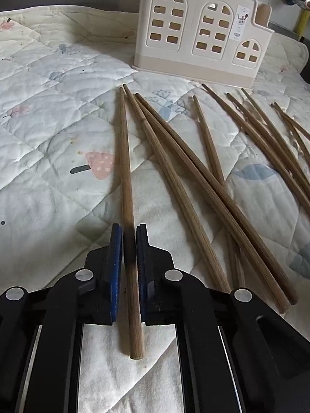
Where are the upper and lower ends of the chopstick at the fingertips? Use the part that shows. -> (121, 92) and (136, 359)
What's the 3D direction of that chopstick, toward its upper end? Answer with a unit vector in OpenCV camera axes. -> x=-0.12, y=-0.85, z=0.52
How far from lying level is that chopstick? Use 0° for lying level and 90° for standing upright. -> 1 degree.
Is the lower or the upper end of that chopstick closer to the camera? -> Lower.
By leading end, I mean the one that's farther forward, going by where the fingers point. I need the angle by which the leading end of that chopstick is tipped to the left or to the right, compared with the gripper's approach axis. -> Left by 4 degrees.
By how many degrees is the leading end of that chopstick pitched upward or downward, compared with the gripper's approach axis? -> Up by 34 degrees.
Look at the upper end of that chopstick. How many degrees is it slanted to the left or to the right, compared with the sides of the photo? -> Left by 3 degrees.
